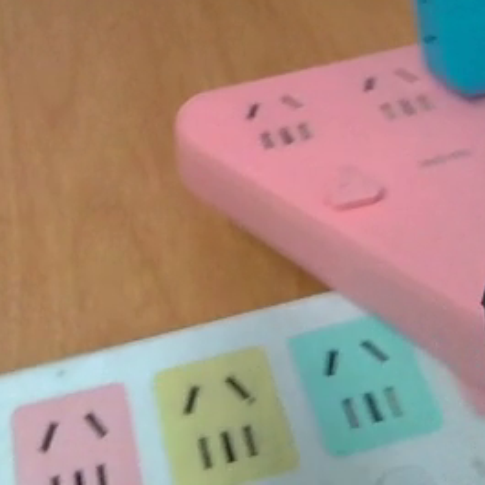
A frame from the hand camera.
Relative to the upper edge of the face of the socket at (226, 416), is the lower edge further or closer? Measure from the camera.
closer

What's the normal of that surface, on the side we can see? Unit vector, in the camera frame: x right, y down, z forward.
x=0.00, y=-0.46, z=-0.89

